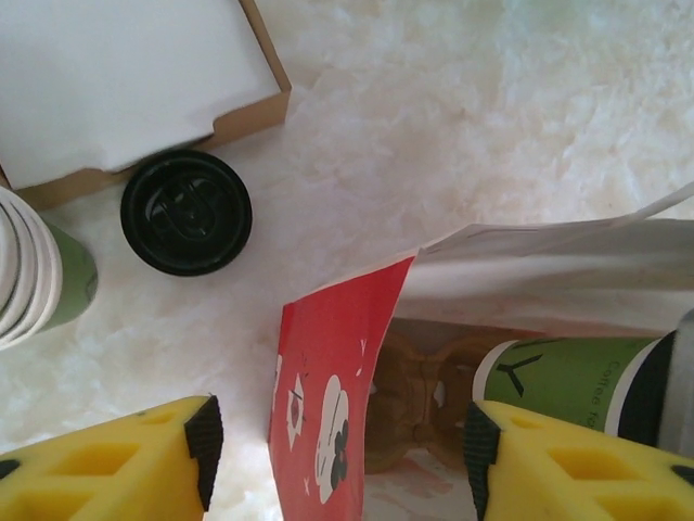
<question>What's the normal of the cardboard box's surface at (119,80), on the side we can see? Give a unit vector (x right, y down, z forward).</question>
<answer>x=0.22, y=-0.10, z=-0.97</answer>
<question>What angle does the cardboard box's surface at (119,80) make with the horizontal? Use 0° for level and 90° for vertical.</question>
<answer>1°.</answer>
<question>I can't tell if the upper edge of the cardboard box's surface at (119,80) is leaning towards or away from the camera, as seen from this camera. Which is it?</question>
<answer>Away from the camera.</answer>
